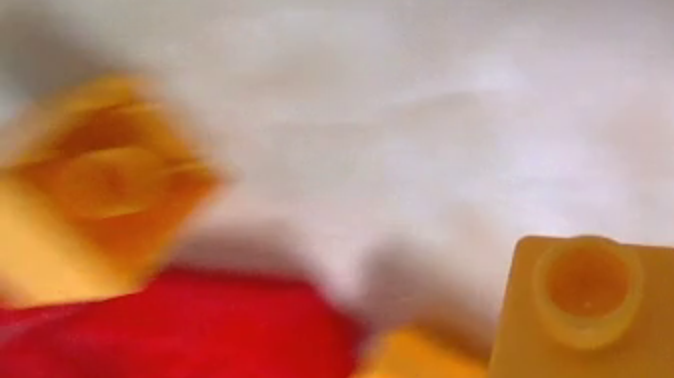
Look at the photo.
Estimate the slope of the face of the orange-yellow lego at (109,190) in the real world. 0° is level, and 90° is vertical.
87 degrees.

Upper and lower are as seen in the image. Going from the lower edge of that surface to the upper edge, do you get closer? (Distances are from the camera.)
No.

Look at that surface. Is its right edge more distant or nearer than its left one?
More distant.

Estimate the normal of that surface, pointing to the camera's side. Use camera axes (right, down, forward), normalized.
(0.67, -0.16, -0.73)

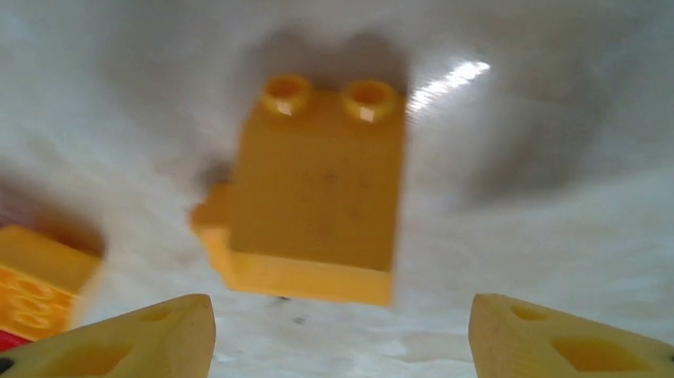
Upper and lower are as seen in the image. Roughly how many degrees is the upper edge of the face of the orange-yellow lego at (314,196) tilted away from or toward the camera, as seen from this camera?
Away by 1 degree.

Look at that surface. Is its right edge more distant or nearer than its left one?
Nearer.

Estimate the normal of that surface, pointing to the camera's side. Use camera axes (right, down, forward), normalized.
(-0.16, -0.04, -0.99)

